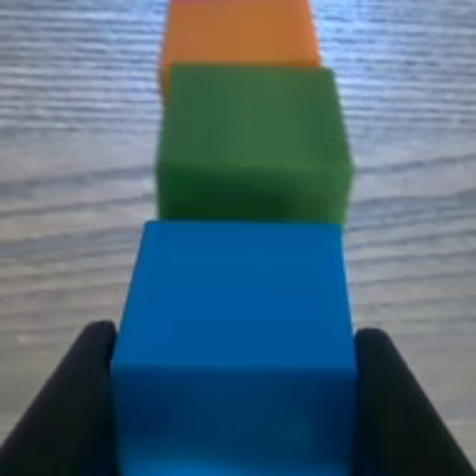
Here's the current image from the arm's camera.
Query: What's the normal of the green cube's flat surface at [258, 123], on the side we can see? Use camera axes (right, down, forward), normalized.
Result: [0.04, -0.63, -0.77]
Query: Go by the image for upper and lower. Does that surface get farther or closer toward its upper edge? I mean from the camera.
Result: farther
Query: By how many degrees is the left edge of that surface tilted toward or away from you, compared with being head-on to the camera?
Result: toward by 5 degrees
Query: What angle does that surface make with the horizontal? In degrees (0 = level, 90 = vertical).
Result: 79 degrees
